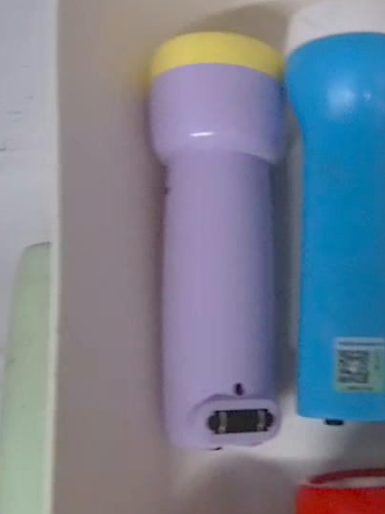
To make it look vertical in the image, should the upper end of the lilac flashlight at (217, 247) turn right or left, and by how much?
turn it 1 degree right

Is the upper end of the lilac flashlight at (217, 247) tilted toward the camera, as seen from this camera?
no

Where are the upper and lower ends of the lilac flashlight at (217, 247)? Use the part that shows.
(214, 32) and (219, 448)

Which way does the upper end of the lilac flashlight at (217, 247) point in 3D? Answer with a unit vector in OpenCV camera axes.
[0.00, -0.99, 0.16]

